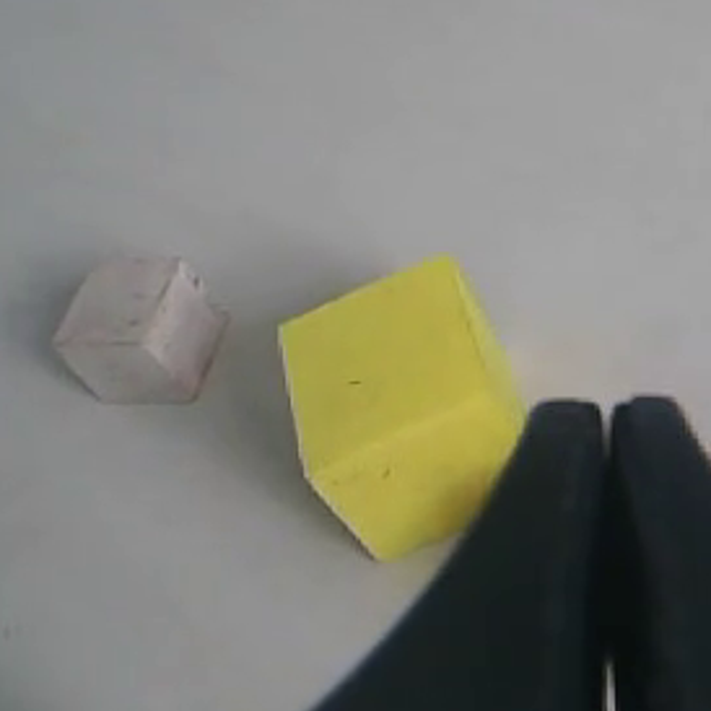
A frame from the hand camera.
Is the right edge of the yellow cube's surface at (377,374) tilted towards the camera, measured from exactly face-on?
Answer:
Yes.
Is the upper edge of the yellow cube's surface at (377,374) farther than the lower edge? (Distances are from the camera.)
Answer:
Yes.
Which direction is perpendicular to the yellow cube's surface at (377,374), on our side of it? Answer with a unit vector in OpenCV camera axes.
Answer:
[-0.41, -0.53, -0.74]
